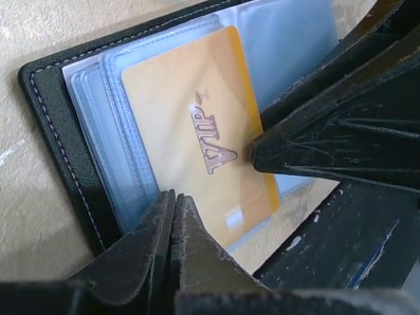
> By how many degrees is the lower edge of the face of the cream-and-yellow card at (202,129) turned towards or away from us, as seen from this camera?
Away from us by 5 deg
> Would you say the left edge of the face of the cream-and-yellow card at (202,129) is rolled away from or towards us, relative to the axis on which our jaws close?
Towards us
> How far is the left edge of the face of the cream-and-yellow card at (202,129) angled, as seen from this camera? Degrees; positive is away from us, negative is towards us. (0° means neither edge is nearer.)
-37
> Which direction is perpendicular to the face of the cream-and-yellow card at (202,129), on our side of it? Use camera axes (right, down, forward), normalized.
[0.62, 0.12, -0.78]
